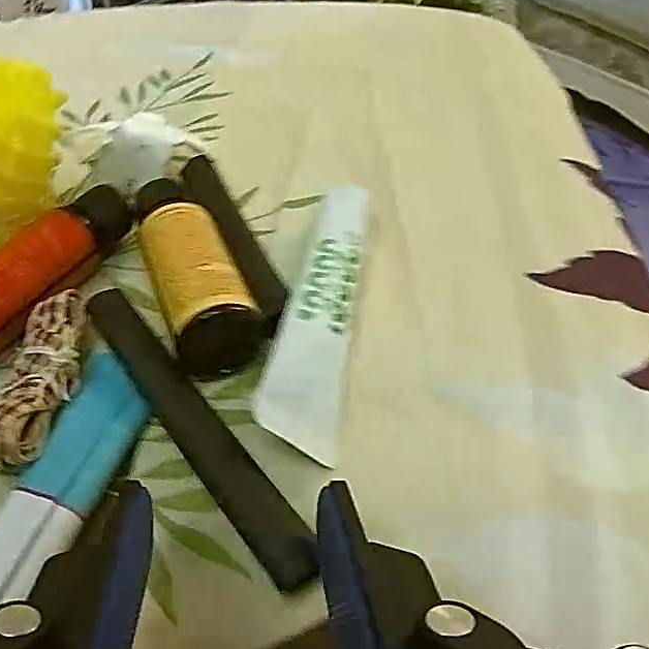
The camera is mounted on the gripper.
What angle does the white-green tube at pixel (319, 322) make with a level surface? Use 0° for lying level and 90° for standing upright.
2 deg
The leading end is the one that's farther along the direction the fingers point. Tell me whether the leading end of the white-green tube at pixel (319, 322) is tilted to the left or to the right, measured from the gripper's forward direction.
right
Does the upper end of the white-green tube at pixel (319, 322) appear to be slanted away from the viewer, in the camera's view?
yes
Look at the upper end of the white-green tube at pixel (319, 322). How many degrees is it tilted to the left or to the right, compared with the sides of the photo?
13 deg right
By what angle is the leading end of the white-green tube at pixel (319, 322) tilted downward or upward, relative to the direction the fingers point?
37 deg up
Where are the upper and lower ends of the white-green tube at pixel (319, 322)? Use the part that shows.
(349, 185) and (287, 458)
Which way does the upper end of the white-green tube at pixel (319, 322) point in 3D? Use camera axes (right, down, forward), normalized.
(0.17, -0.74, 0.65)
